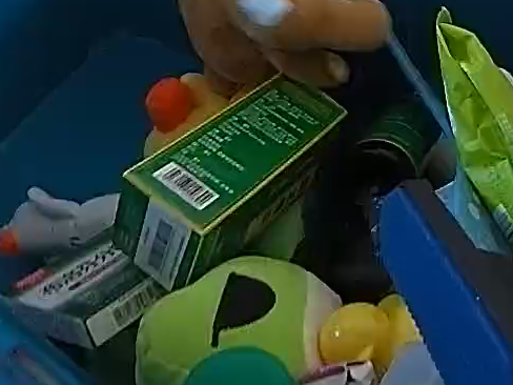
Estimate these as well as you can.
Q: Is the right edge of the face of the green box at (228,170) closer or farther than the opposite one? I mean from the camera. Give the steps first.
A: Normal (right, down, forward): (0.27, -0.65, -0.71)
Result: Farther
